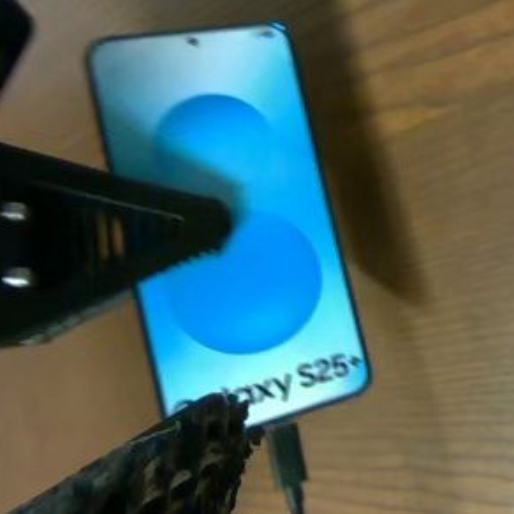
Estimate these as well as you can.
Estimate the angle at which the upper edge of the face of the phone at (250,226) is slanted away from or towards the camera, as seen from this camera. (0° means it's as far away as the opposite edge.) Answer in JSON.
{"direction": "away", "degrees": 6}
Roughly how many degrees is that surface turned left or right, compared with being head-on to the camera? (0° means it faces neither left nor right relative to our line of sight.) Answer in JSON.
{"direction": "left", "degrees": 5}
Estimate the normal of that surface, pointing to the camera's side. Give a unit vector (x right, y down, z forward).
(-0.08, -0.05, -1.00)
